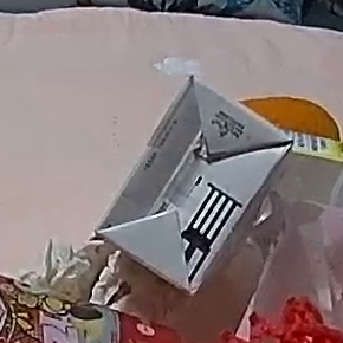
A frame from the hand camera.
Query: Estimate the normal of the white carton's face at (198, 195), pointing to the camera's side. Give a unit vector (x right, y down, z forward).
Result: [-0.19, -0.05, -0.98]
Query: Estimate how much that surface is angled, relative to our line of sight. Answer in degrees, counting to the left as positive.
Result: 9
